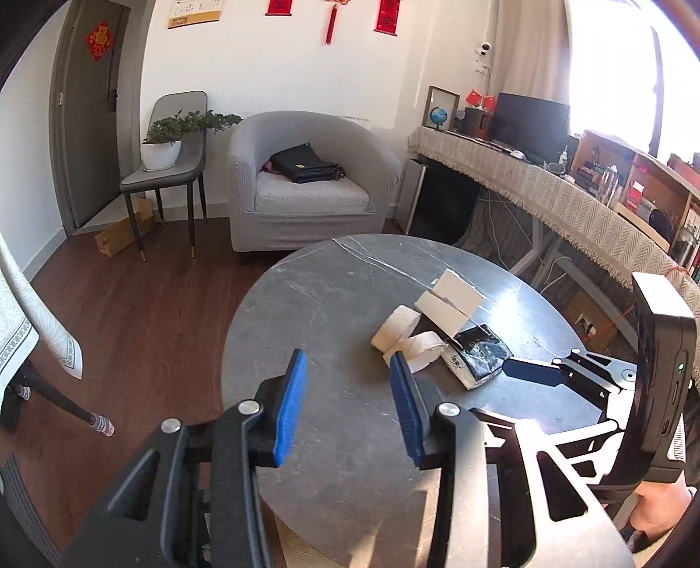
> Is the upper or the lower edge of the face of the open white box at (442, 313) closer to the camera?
The lower edge
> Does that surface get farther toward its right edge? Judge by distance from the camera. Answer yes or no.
No
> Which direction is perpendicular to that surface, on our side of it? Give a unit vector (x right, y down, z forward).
x=-0.63, y=-0.61, z=-0.49
